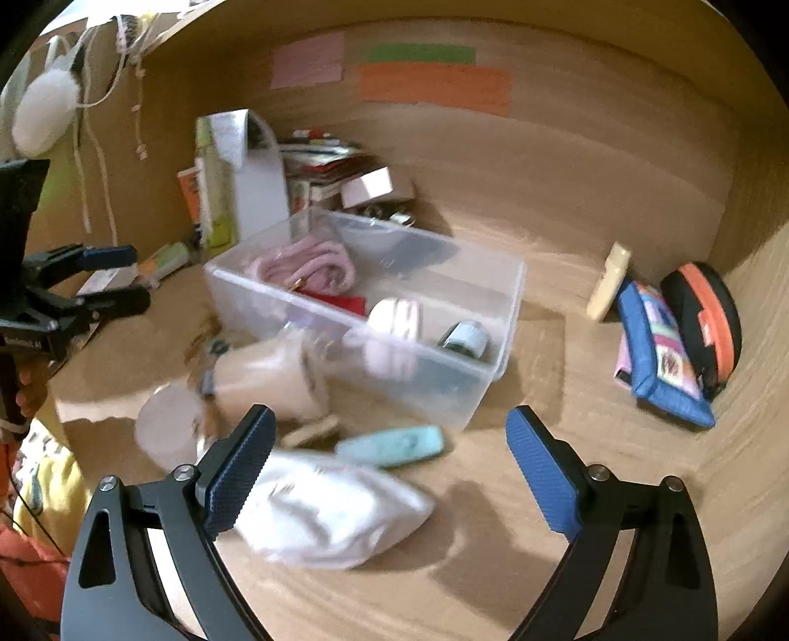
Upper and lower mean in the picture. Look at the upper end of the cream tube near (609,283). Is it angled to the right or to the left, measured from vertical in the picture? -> Right
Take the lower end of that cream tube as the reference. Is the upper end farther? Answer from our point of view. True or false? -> False
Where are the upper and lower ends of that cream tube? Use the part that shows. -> (624,245) and (592,320)
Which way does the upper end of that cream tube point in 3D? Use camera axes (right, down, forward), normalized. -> [0.04, -0.77, -0.64]
